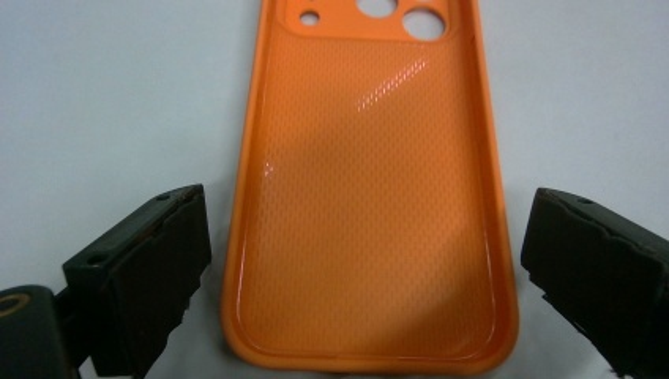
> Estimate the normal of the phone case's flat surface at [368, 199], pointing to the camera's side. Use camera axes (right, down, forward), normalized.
x=0.03, y=-0.34, z=-0.94
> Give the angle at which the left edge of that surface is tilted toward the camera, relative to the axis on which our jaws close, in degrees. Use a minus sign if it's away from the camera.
1
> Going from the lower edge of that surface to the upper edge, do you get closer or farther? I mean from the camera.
Farther
